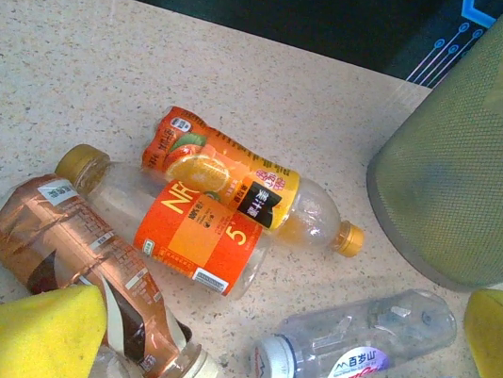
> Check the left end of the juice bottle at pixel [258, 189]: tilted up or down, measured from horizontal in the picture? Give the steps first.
Ends: left [153, 130]; right [361, 246]
Result: up
